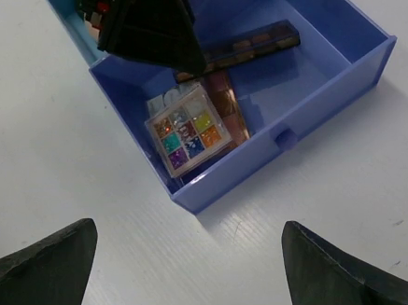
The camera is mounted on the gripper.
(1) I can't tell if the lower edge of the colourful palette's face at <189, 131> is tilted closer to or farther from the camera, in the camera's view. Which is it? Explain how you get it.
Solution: Normal (right, down, forward): (-0.41, -0.35, -0.84)
Result: closer
